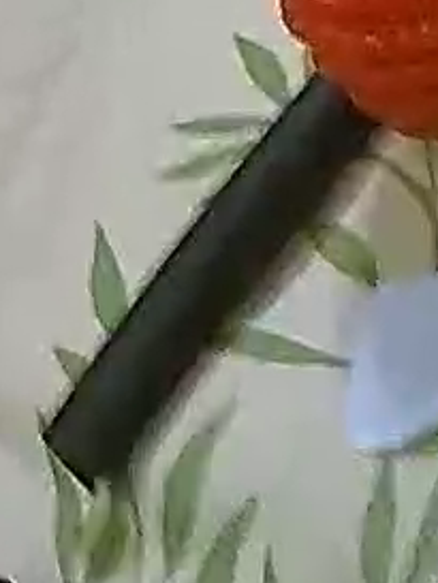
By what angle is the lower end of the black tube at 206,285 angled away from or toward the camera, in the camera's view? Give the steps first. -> Ends: lower 68,475; upper 355,101
Axis, upper to lower (right, down, forward): (-0.65, 0.76, -0.05)
Result: toward by 2 degrees
